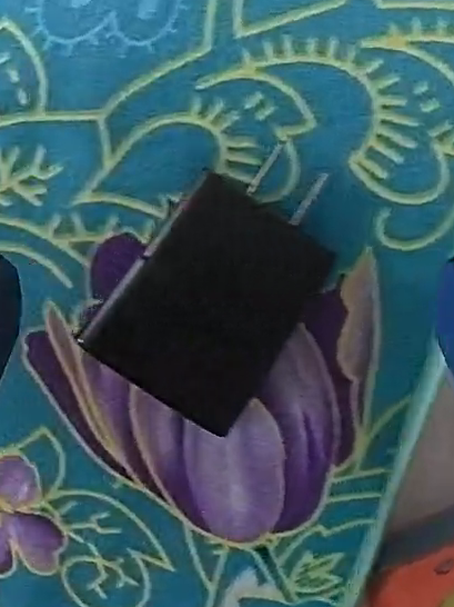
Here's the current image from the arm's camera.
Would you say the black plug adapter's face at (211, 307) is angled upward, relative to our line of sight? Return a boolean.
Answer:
false
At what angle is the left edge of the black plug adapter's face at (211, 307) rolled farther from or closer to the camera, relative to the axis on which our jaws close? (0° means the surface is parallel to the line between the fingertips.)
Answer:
closer by 2°
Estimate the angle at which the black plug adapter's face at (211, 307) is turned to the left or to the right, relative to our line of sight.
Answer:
right by 1°
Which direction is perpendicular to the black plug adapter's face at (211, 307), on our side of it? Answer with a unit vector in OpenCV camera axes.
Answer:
x=0.04, y=0.15, z=-0.99
